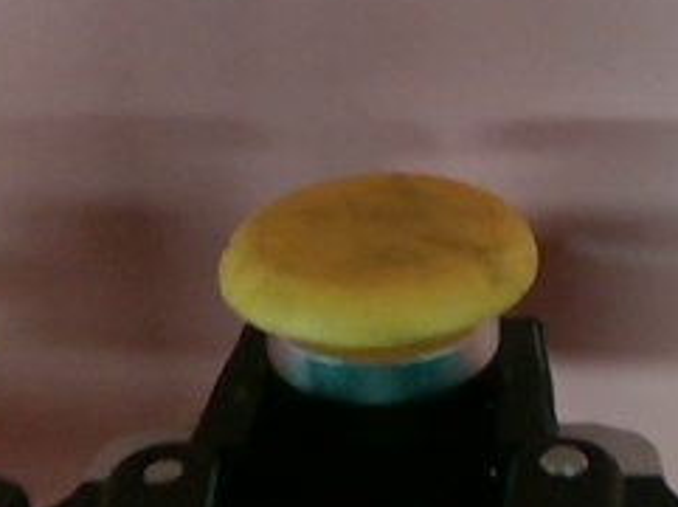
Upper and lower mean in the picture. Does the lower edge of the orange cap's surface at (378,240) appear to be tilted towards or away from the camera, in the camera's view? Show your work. Normal (right, down, forward): x=-0.09, y=-0.84, z=-0.54
Result: Towards
